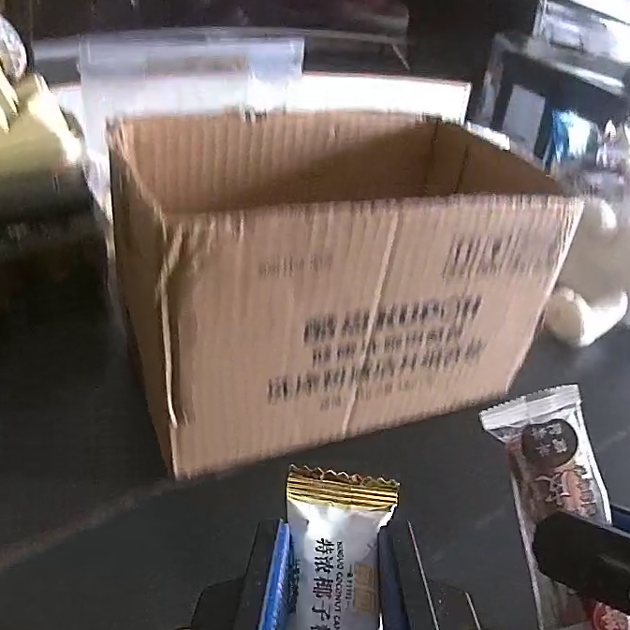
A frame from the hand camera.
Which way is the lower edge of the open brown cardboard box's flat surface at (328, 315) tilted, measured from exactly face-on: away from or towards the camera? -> away
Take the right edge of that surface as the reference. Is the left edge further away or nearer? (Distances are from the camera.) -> nearer
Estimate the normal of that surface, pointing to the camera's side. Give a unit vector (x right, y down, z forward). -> (0.39, 0.59, -0.71)
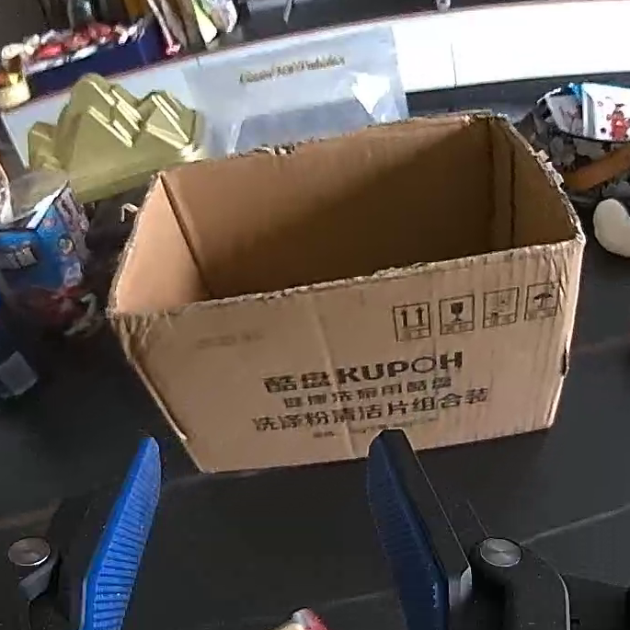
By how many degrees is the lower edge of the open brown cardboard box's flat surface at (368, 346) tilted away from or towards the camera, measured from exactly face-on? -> away by 48 degrees
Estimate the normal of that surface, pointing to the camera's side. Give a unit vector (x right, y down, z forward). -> (0.01, 0.70, -0.71)
